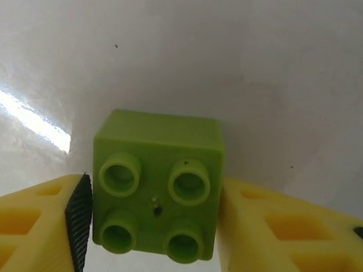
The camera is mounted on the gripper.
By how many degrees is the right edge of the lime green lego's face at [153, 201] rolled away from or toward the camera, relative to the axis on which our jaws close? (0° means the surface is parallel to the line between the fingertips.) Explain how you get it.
Normal (right, down, forward): (-0.03, 0.38, -0.93)
Line between the fingertips: (1.00, 0.00, 0.10)
Result: toward the camera by 7°
